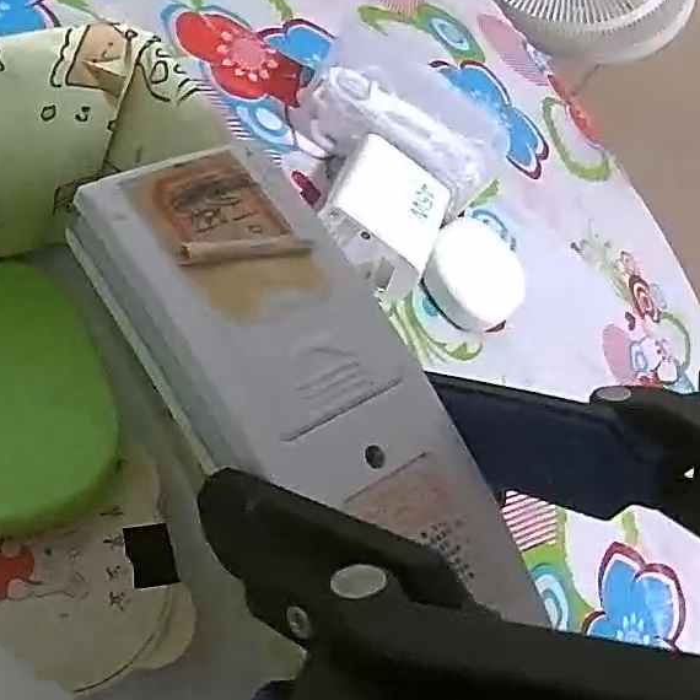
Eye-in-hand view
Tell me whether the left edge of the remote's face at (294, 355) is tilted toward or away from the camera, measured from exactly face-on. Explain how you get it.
Normal (right, down, forward): (0.47, -0.43, -0.78)
Result: toward the camera
